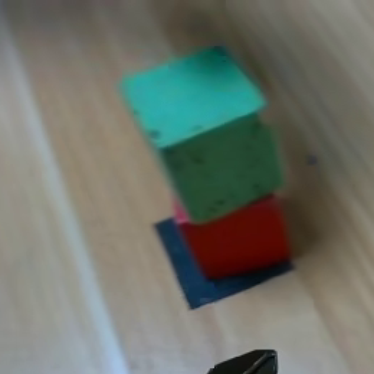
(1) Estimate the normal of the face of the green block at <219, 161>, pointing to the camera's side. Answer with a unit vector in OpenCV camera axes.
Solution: [0.30, 0.60, -0.74]
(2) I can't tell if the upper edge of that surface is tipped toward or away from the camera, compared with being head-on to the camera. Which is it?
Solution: toward
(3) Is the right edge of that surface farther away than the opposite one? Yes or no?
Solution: yes
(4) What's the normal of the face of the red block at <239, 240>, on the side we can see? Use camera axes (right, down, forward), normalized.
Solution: [0.14, 0.66, -0.74]
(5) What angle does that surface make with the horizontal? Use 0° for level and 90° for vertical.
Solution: 89°
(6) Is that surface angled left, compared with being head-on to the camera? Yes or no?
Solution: no
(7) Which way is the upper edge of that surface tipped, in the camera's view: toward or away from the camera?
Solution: toward
